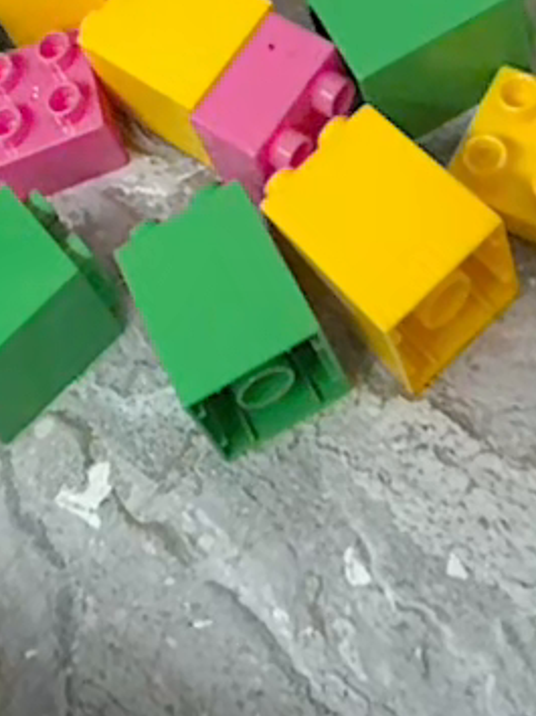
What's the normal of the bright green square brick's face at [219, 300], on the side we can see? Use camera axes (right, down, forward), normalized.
(-0.26, -0.37, -0.89)

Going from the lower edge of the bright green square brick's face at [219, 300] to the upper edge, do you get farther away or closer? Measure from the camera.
Farther away.

